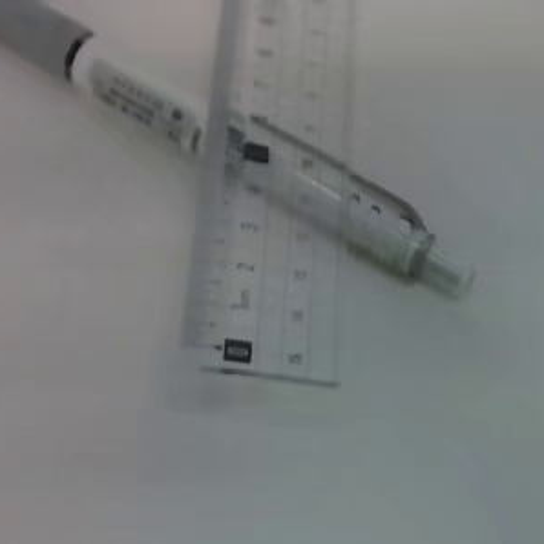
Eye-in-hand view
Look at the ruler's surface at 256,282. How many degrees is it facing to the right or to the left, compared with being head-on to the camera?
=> 7° to the right.
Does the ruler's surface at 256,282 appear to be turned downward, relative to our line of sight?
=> No.
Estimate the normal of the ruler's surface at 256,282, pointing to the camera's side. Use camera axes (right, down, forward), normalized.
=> x=0.11, y=-0.65, z=-0.75
